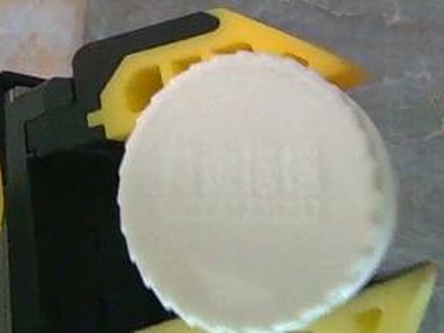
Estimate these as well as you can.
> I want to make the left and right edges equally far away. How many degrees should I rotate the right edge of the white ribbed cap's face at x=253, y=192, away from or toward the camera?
turn it 7° away from the camera
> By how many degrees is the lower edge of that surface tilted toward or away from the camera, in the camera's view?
0°
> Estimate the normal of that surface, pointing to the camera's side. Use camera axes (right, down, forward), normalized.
(-0.17, -0.04, -0.98)
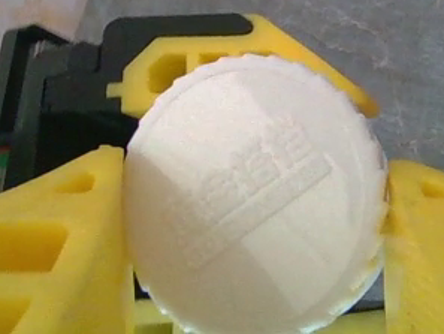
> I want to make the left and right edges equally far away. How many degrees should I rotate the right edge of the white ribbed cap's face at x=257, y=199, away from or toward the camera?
turn it 6° away from the camera
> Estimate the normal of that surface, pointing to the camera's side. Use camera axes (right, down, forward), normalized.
(-0.17, 0.07, -0.98)
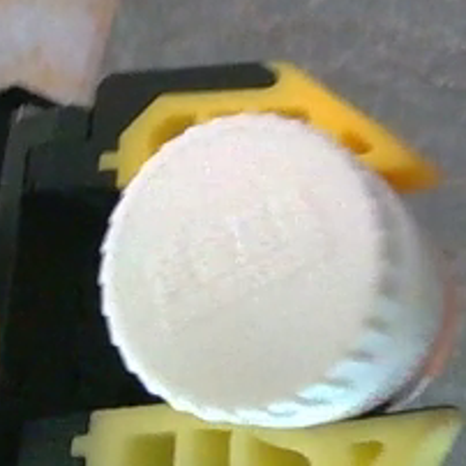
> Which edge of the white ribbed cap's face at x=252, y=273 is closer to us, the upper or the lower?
lower
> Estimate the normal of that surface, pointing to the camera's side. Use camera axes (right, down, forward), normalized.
(-0.25, -0.22, -0.94)
